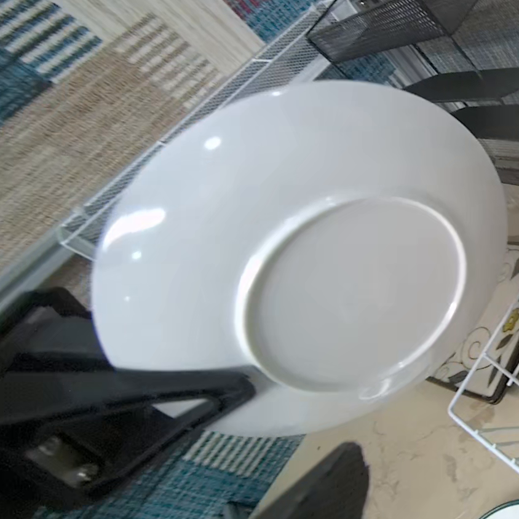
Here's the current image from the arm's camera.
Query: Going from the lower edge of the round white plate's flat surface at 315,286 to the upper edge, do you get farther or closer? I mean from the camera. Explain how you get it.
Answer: Normal (right, down, forward): (-0.07, 0.41, -0.91)
Result: Closer
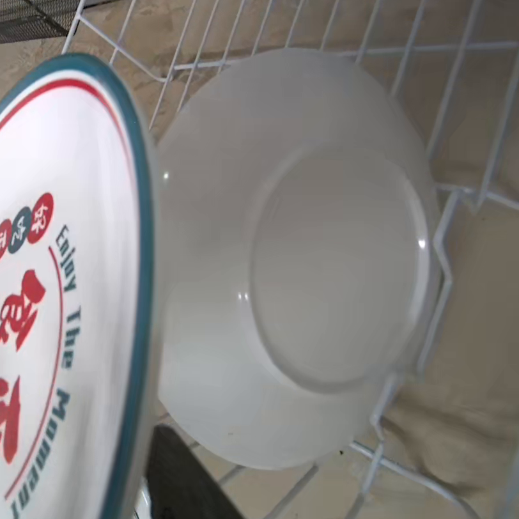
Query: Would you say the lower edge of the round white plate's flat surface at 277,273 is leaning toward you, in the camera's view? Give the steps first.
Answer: Normal (right, down, forward): (0.71, 0.16, -0.69)
Result: No
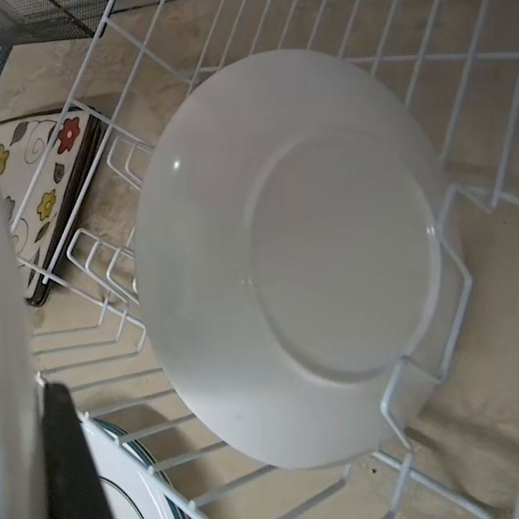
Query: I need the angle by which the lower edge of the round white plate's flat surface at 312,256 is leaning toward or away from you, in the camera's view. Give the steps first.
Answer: Normal (right, down, forward): (0.62, 0.10, -0.78)
Result: Away by 7°
